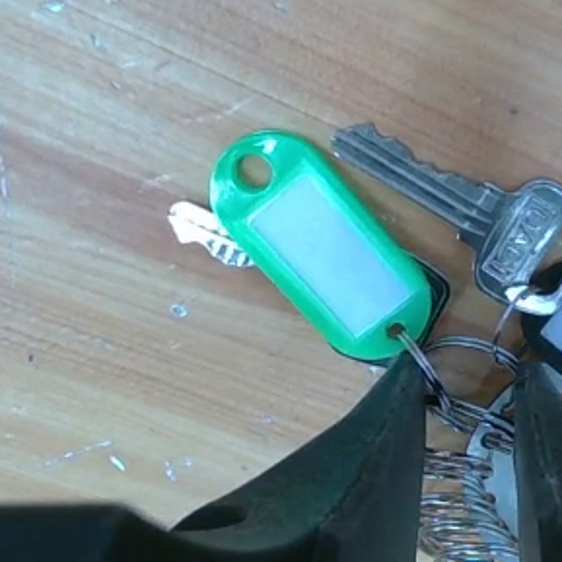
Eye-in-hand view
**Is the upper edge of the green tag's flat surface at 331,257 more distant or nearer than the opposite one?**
Nearer

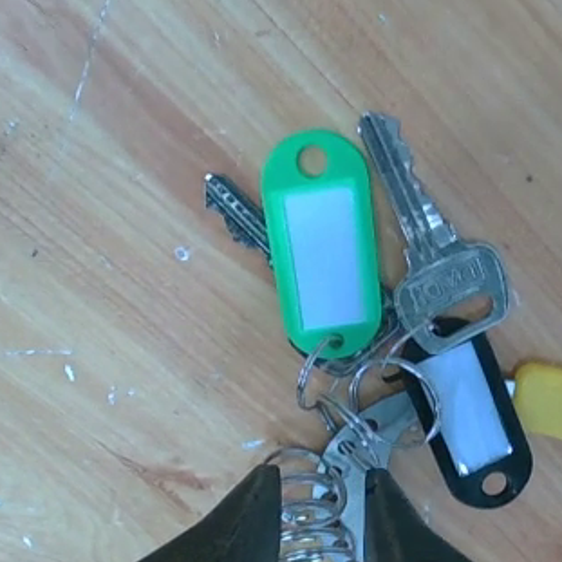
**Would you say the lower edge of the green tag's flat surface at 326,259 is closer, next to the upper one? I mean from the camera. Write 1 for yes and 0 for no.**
0

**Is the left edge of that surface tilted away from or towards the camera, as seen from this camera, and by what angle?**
4° towards

